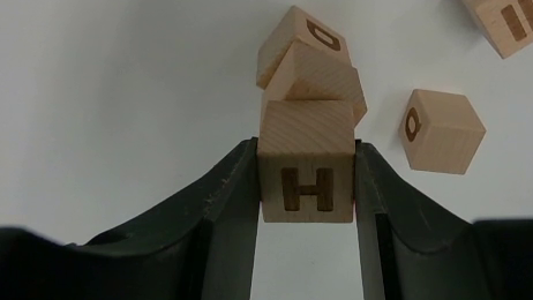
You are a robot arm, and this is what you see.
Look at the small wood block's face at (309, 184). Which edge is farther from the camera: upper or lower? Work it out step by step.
Normal (right, down, forward): (-0.09, 0.60, -0.79)
Result: the lower edge

